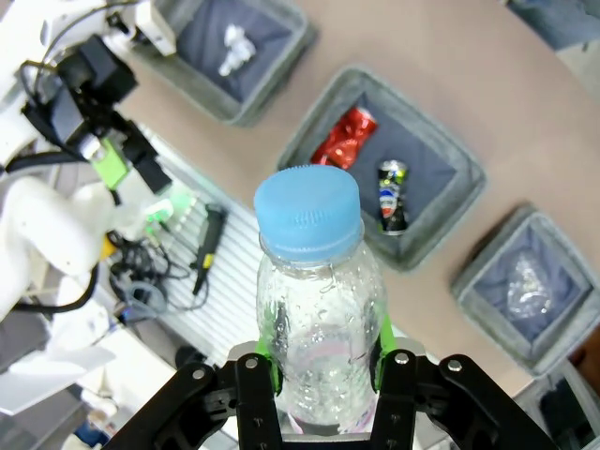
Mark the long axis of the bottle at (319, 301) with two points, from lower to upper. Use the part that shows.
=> (338, 435) and (299, 166)
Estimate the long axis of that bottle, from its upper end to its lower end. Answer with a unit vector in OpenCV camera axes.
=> [0.15, 0.91, 0.38]
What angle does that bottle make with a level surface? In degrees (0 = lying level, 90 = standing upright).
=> 9°
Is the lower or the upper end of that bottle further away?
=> lower
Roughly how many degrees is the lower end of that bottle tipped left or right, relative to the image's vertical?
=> 8° right
